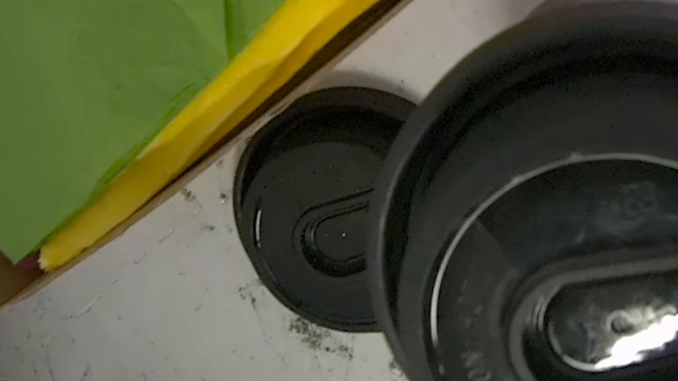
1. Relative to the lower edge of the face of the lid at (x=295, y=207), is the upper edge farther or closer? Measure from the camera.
closer
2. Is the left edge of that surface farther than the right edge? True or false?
true
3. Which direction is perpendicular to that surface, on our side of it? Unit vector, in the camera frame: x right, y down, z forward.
(-0.34, 0.42, -0.84)
